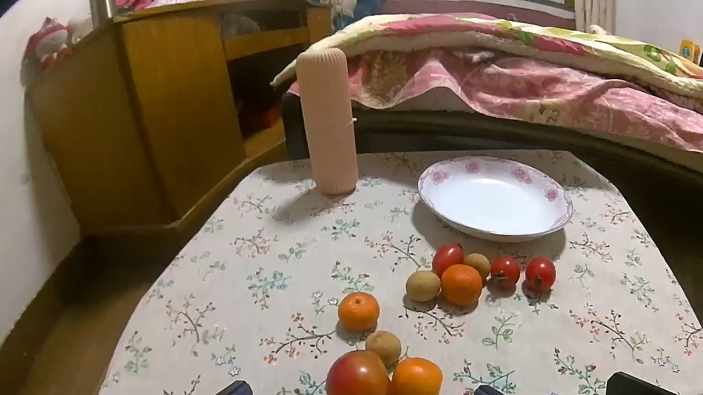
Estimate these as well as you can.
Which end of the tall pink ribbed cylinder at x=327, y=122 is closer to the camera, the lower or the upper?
Upper

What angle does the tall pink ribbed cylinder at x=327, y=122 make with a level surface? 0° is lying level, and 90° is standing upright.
89 deg

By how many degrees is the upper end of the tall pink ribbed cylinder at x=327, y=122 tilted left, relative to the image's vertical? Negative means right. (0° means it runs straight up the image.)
7

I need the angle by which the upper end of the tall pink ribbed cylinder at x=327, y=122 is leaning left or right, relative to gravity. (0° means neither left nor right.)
1 deg right

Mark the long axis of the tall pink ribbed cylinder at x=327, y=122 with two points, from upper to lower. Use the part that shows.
x=319, y=50 and x=337, y=196

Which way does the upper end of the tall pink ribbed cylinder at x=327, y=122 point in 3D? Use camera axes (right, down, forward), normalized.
(-0.09, -0.85, -0.51)

